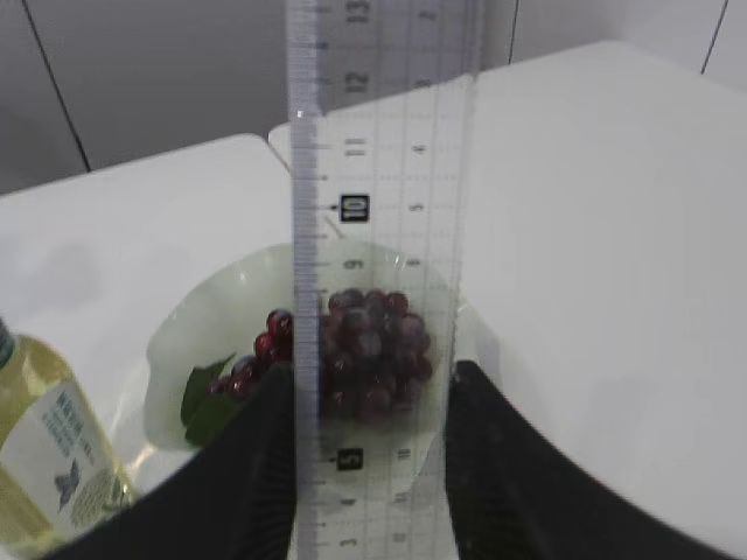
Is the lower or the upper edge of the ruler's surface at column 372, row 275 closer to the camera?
The upper edge.

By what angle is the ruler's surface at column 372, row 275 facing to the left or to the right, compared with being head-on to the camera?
10 degrees to the right.

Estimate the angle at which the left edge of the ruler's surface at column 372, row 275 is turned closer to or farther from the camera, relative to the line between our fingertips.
8 degrees closer to the camera.

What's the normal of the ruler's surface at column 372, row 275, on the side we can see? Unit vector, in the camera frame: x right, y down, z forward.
[0.17, 0.32, -0.93]

